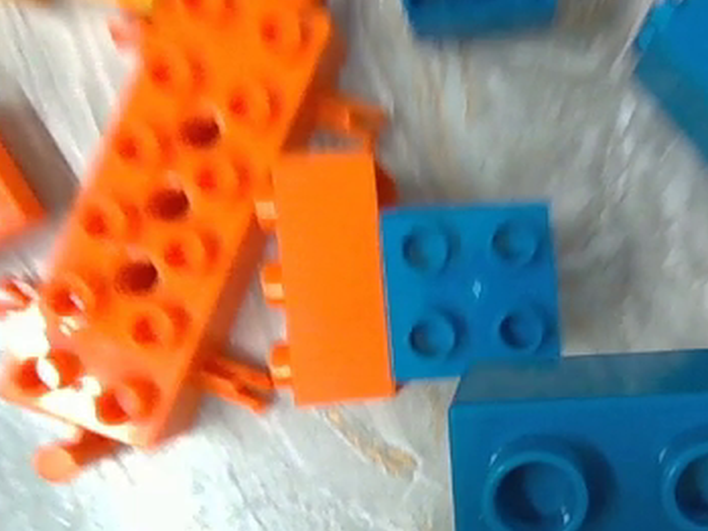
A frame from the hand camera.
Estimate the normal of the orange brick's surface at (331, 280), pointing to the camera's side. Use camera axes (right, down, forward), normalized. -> [-0.20, -0.06, -0.98]
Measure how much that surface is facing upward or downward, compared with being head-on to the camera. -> upward by 3°
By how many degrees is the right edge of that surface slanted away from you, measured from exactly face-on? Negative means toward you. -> -13
